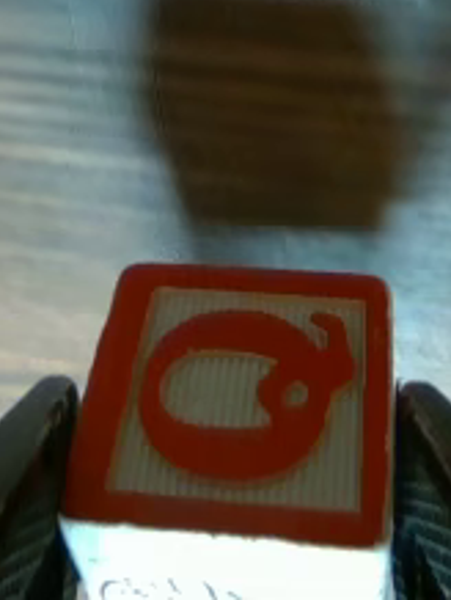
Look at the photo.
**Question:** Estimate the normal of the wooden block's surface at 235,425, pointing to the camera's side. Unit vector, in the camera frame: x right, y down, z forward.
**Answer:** (-0.08, -0.47, -0.88)

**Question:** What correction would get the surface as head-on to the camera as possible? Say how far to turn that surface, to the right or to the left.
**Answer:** turn it right by 4 deg

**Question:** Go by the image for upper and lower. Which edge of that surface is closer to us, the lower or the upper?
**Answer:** lower

